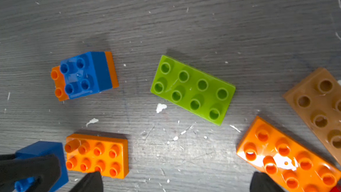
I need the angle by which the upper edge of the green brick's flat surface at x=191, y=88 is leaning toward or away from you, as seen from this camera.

Toward me by 8 degrees

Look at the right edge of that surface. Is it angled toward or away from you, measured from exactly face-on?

Toward me

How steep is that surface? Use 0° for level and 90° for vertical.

3 degrees

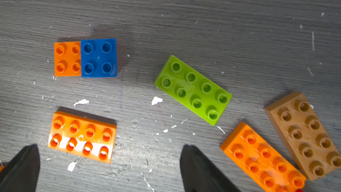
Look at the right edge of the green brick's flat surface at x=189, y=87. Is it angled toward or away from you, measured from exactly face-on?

Away from me

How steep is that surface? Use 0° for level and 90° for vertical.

1 degree

